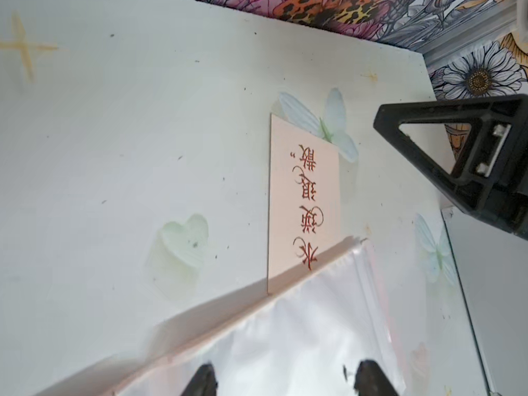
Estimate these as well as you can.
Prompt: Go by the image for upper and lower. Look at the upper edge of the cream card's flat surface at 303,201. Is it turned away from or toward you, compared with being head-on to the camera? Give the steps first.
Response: Normal (right, down, forward): [0.62, -0.23, -0.75]
Result: Away from me.

